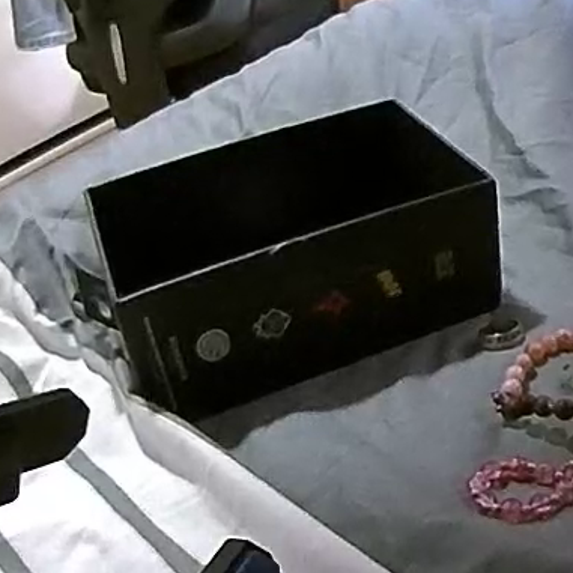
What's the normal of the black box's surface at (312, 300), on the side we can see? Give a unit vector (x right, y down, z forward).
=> (0.30, 0.44, -0.85)
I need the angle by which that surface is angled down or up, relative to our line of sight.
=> 29 deg down.
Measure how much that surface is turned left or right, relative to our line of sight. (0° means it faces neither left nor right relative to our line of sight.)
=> 21 deg right.
